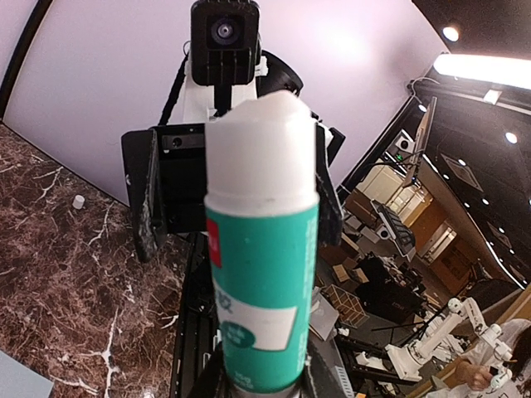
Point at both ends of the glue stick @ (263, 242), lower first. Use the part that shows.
(267, 393) and (259, 91)

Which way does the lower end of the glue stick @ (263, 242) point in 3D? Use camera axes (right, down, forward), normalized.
x=0.02, y=0.96, z=0.28

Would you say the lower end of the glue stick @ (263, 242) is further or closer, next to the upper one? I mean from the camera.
further

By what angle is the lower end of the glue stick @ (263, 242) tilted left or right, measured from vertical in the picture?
1° right

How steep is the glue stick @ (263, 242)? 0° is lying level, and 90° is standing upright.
52°

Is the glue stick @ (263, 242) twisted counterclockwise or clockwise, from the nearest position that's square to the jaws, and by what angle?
0°

